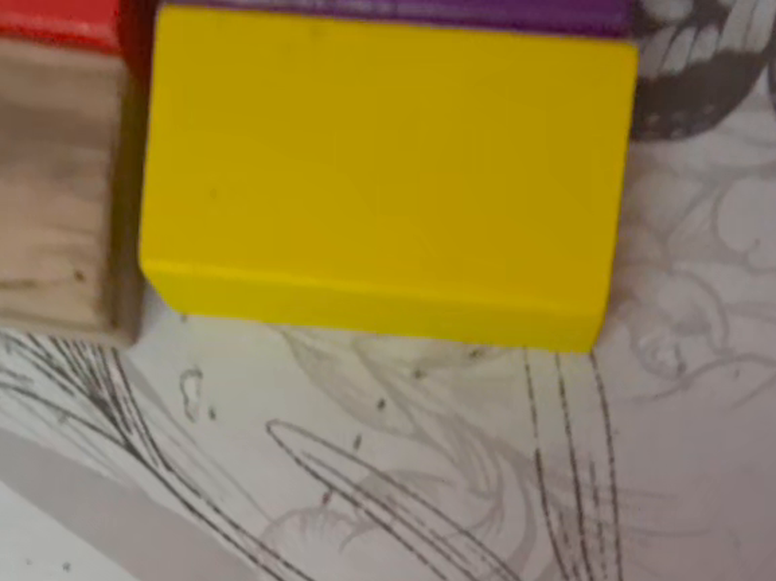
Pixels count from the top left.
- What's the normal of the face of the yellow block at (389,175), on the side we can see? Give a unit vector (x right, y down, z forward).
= (-0.08, -0.33, -0.94)
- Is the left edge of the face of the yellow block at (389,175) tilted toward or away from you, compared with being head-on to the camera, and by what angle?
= 5 degrees away from me.
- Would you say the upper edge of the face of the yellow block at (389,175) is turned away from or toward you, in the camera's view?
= Away from me.
